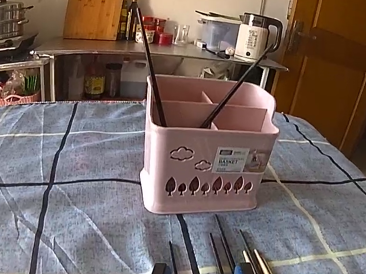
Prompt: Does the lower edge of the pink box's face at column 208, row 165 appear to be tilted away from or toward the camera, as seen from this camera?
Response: Away

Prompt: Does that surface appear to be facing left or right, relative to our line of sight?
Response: Right

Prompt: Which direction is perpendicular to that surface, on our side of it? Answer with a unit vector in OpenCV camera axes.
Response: (0.17, 0.47, -0.86)

